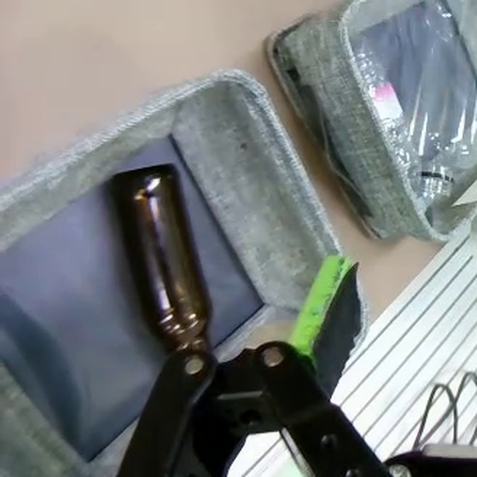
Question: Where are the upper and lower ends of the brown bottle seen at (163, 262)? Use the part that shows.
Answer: (140, 168) and (193, 353)

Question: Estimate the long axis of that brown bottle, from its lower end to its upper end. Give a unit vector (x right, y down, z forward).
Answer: (-0.23, -0.94, -0.24)

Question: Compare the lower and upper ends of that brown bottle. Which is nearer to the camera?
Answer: upper

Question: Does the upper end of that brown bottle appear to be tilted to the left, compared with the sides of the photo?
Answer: yes

